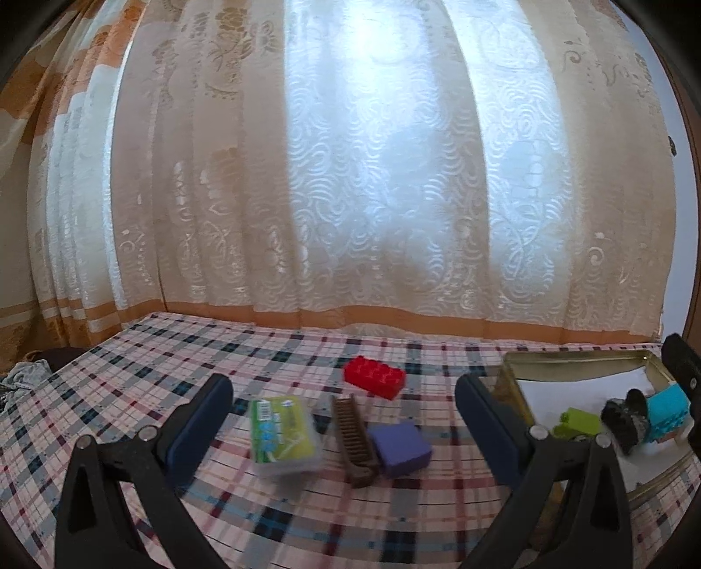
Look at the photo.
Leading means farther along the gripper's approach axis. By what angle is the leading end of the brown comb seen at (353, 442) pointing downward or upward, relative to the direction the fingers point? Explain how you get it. Ends: upper (341, 396); lower (365, 487)
Axis, lower to upper (right, down, forward): (-0.18, -0.27, 0.95)
Fingers: (-0.04, -0.21, 0.98)
Result: upward by 4°
